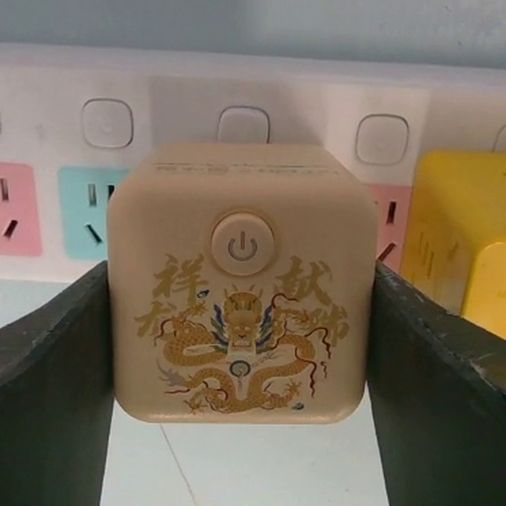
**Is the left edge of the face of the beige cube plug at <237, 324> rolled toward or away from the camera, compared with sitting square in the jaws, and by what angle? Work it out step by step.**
Normal (right, down, forward): (0.06, 0.31, -0.95)
Line between the fingertips: (1.00, 0.00, 0.01)
Result: Toward by 3 deg.

